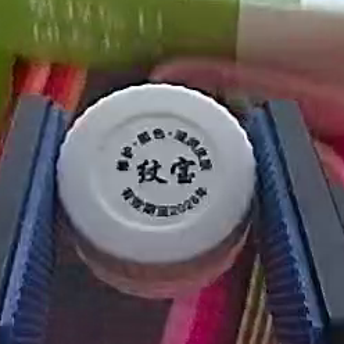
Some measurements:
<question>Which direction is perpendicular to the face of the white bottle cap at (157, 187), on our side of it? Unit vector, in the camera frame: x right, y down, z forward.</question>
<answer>[-0.02, -0.29, -0.96]</answer>
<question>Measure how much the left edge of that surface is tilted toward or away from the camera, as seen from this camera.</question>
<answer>away by 2 degrees</answer>
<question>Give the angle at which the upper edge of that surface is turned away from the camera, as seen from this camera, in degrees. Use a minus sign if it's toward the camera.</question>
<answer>16</answer>
